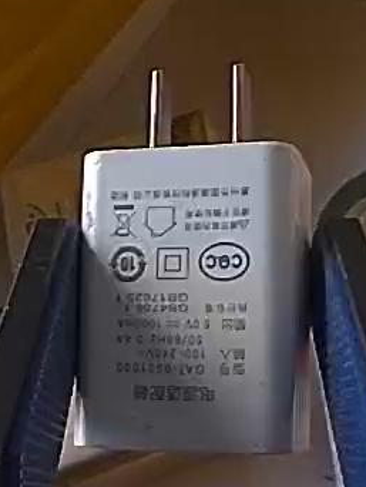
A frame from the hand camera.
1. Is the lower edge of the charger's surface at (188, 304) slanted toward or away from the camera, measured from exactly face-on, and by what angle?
5° toward
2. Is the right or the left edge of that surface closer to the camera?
right
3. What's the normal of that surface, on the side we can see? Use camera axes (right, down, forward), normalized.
x=-0.28, y=-0.15, z=-0.95
